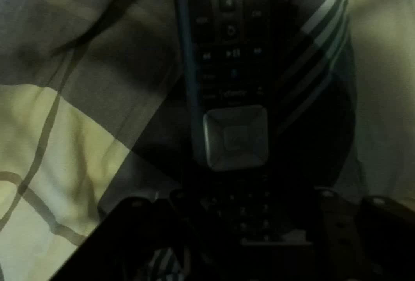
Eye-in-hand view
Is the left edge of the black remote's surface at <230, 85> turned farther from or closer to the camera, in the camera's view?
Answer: closer
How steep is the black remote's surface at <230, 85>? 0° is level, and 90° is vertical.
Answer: 7 degrees
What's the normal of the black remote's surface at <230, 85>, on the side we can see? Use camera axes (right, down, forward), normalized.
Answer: x=0.12, y=0.28, z=-0.95
